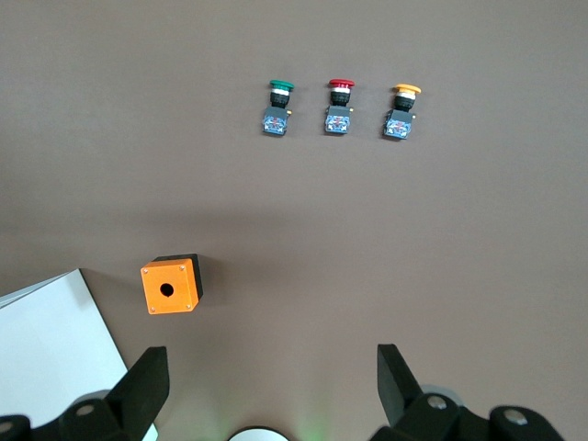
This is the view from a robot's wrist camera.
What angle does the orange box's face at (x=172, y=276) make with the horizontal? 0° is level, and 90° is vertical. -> 1°.
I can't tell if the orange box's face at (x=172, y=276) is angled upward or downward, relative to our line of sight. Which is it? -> Down.
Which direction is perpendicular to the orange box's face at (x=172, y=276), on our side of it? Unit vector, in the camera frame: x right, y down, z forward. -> [-0.02, 0.18, -0.98]
